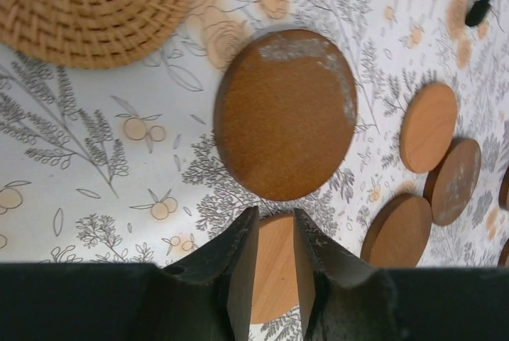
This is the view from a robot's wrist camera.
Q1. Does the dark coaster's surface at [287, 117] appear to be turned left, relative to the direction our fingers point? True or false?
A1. false

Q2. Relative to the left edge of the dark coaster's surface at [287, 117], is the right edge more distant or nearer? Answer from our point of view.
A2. more distant

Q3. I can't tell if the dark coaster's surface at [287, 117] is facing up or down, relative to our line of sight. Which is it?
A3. down

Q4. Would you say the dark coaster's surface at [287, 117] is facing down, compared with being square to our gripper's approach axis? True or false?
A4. false

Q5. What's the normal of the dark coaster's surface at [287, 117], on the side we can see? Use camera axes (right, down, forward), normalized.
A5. (0.50, 0.27, -0.82)

